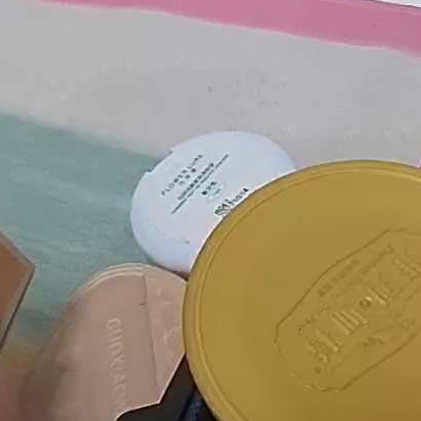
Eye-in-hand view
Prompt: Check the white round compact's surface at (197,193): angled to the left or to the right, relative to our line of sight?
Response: To the left.

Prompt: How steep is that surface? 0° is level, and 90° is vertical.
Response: 2 degrees.

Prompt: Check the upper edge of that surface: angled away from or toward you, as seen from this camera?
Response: Away from me.

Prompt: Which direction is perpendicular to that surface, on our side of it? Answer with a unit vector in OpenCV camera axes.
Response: x=-0.29, y=-0.59, z=-0.76

